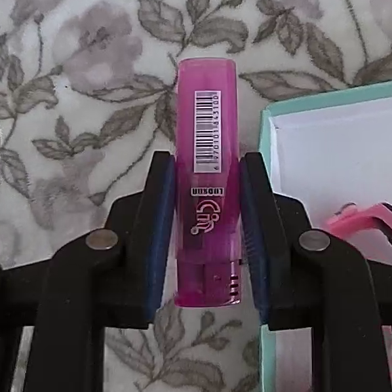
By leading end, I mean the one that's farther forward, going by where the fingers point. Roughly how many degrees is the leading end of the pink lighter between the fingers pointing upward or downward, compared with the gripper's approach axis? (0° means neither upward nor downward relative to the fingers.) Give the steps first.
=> Ends: upper [207, 58]; lower [206, 307]
Axis, lower to upper (right, down, forward): x=0.01, y=-1.00, z=0.10
Fingers: x=0.01, y=-0.57, z=0.82
Result: Upward by 50 degrees
